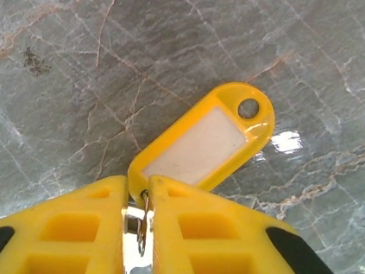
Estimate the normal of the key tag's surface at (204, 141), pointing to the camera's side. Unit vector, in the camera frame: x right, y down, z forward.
[0.05, 0.34, -0.94]
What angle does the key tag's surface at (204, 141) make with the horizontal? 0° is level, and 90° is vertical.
2°
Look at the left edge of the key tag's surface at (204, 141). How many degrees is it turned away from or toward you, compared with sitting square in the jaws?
Away by 4°
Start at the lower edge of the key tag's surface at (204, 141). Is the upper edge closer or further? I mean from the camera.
Closer
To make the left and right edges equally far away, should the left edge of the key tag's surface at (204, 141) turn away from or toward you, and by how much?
Turn it away from me by 7°
